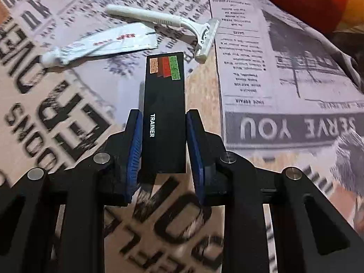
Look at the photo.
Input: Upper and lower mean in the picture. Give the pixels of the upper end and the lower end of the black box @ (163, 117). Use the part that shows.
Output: (163, 52) and (163, 183)
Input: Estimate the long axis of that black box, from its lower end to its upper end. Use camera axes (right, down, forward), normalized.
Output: x=-0.04, y=-0.97, z=0.24
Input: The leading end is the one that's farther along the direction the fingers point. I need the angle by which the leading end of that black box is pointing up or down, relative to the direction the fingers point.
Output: up by 42°
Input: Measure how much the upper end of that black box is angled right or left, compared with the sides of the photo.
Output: 0°
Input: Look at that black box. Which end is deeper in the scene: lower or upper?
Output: upper
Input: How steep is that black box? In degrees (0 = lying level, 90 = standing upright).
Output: 4°
